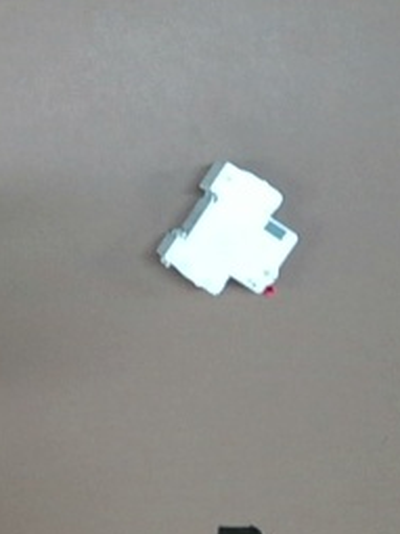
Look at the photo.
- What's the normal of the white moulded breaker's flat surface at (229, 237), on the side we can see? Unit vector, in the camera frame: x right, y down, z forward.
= (0.19, 0.15, -0.97)
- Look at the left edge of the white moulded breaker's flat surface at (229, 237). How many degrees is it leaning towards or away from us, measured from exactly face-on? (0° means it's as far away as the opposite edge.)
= 13 deg towards
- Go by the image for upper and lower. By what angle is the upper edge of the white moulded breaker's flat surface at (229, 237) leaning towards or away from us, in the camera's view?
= 7 deg towards
